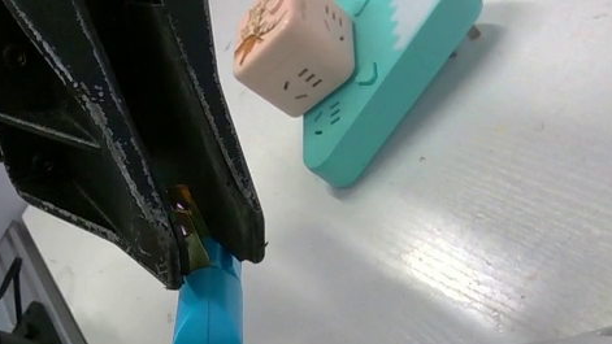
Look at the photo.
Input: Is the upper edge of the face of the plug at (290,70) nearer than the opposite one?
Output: yes
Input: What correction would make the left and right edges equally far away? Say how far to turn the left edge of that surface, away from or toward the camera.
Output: 0 degrees
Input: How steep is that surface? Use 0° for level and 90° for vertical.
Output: 87 degrees
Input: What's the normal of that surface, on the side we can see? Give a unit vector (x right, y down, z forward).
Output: x=0.01, y=0.76, z=-0.65
